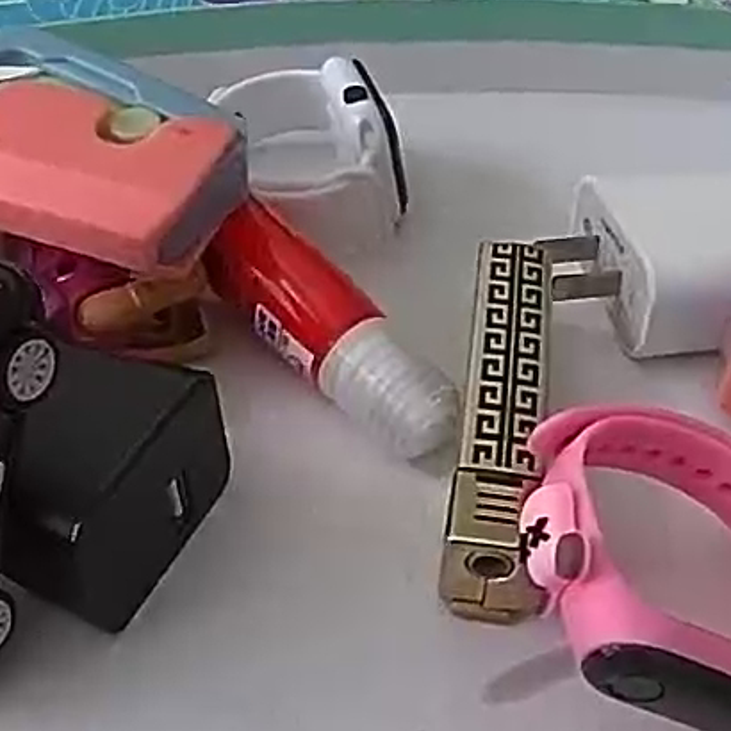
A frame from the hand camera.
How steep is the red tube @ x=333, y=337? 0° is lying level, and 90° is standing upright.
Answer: 13 deg
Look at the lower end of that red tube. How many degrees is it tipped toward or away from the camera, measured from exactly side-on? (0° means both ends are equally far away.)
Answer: 21 deg toward
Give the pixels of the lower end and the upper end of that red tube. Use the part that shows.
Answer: x=443, y=452 and x=220, y=226
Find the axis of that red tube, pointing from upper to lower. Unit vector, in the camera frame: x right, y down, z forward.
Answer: x=0.66, y=0.68, z=-0.32
